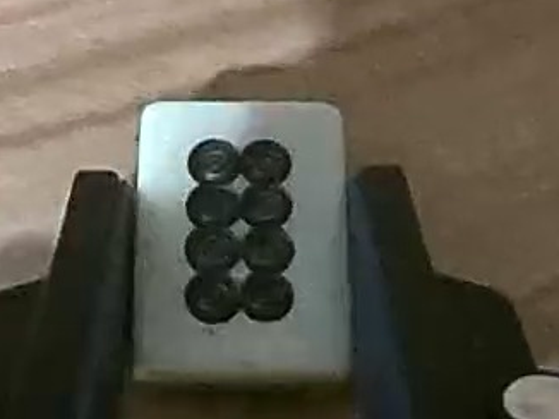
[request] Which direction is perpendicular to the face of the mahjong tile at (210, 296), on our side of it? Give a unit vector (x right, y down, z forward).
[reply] (0.09, -0.22, -0.97)
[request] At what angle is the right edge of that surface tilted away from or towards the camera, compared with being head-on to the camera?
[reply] 2 degrees away.
